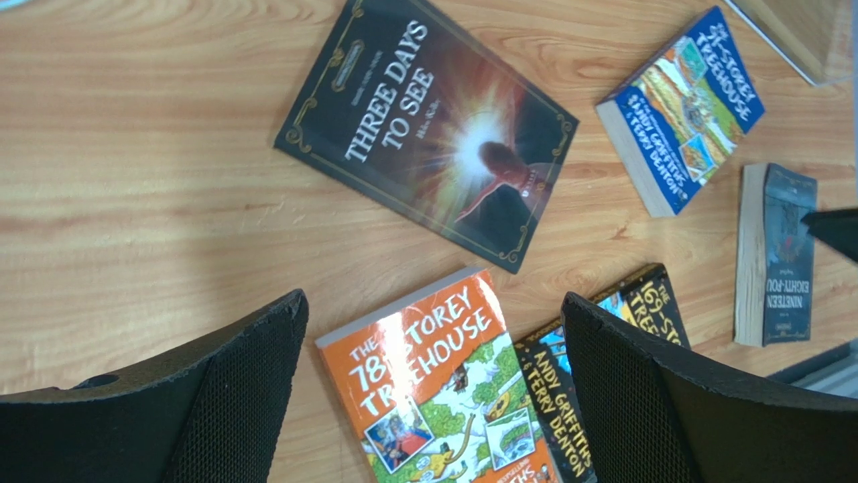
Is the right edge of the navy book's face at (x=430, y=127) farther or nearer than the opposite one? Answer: farther
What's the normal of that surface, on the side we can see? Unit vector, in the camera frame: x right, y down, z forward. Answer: [0.43, 0.03, -0.90]
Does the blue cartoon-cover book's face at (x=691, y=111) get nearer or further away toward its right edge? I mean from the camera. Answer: further away
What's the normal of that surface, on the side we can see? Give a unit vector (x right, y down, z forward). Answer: [0.41, -0.01, -0.91]
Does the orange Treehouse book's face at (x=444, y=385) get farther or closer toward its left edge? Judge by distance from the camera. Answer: closer
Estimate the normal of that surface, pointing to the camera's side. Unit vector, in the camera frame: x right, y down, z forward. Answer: [0.42, 0.01, -0.91]
